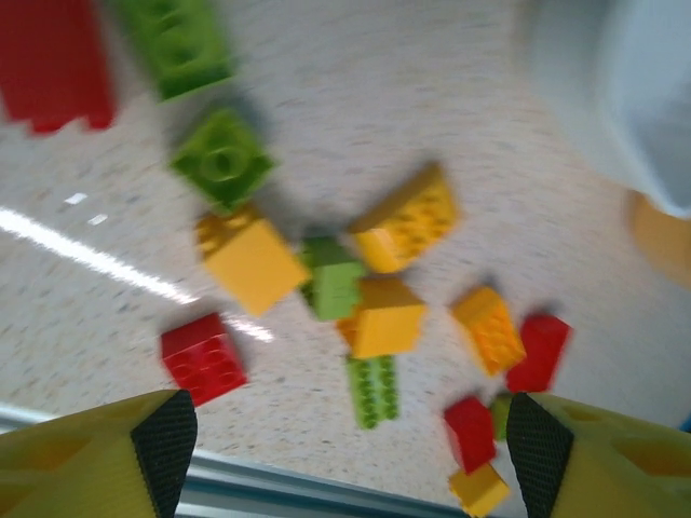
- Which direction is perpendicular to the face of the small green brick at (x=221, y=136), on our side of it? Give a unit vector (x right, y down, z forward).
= (0.39, 0.39, -0.83)
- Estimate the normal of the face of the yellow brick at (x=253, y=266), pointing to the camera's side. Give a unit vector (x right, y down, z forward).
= (0.37, 0.42, -0.83)
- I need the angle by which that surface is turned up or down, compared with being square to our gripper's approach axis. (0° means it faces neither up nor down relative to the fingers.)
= 0°
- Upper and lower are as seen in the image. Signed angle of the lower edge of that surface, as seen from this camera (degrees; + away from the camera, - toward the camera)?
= 26
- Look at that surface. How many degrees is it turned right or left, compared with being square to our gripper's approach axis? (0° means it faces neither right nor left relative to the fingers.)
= right by 23°
